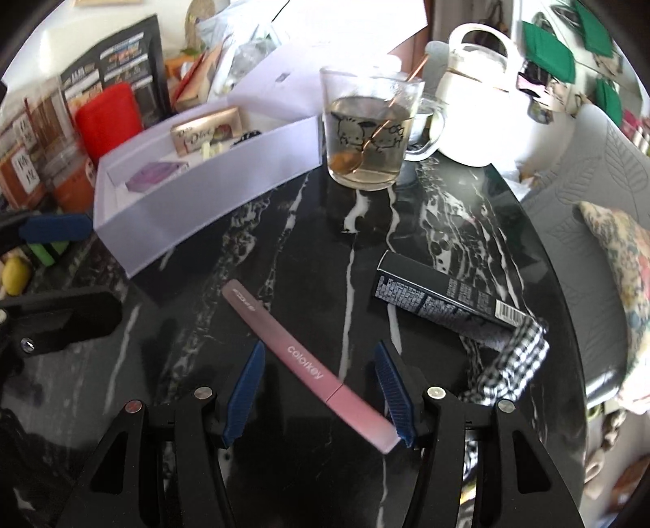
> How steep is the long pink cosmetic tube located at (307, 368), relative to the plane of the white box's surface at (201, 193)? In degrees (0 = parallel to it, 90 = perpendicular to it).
86°
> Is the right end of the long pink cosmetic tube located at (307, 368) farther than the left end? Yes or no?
no
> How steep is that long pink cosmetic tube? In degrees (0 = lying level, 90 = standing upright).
0°
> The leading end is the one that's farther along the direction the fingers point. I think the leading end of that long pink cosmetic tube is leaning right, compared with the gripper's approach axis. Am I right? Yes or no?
no
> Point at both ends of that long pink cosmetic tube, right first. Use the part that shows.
(395, 445) and (227, 283)
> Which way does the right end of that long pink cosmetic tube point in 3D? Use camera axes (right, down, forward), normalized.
(0.72, 0.55, -0.43)
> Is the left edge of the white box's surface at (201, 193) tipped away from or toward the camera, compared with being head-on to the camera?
toward
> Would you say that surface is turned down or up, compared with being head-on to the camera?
down
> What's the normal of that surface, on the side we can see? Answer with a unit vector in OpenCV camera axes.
(0.67, 0.59, -0.45)
